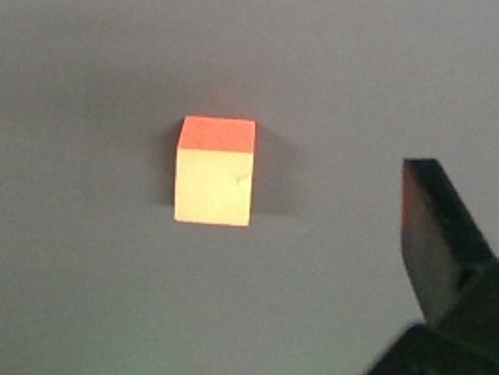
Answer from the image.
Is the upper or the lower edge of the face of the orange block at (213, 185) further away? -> Lower.
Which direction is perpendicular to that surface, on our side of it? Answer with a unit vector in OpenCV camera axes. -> (0.03, 0.47, -0.88)
